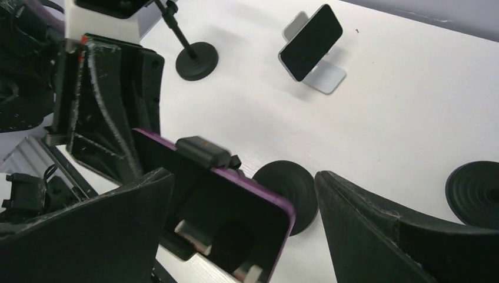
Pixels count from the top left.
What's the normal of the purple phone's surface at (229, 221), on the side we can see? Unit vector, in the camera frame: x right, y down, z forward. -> (-0.38, 0.11, -0.92)
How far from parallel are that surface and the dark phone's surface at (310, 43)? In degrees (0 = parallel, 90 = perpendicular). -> 50°
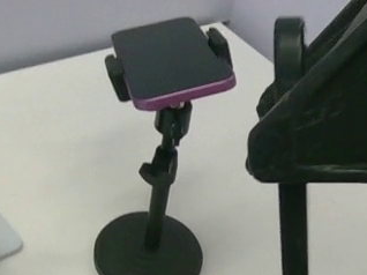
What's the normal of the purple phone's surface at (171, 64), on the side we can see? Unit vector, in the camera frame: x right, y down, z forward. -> (-0.16, -0.85, -0.50)
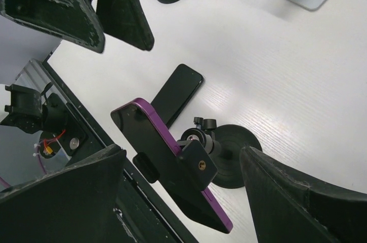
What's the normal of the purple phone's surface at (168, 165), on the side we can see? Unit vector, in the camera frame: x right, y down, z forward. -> (-0.60, 0.54, -0.59)
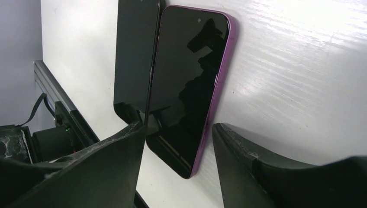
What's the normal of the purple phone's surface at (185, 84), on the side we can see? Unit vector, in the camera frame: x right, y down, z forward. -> (-0.66, 0.17, -0.73)
